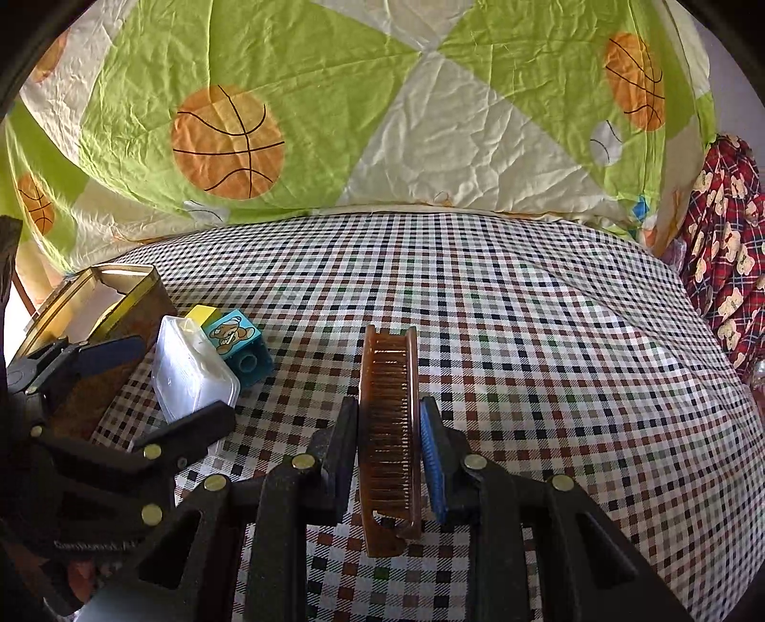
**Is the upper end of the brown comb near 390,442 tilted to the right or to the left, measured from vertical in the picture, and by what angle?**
left by 1°

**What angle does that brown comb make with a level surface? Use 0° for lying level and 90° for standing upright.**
12°

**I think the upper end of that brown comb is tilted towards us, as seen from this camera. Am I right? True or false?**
false

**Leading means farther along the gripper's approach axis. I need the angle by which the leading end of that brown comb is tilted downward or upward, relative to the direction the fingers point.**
up by 41°

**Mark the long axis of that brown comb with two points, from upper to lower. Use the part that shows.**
388,324 and 392,557

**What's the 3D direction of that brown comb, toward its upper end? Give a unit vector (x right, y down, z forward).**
[0.00, -0.79, 0.62]

